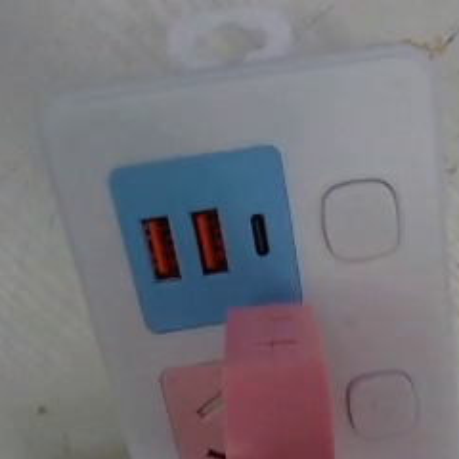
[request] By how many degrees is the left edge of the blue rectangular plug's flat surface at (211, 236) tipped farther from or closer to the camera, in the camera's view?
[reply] Farther from the camera by 4 degrees.
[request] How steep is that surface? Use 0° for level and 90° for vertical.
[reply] 6 degrees.
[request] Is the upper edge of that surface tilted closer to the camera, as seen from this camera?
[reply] Yep.
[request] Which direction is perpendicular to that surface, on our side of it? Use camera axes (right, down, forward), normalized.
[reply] [-0.05, 0.17, -0.98]
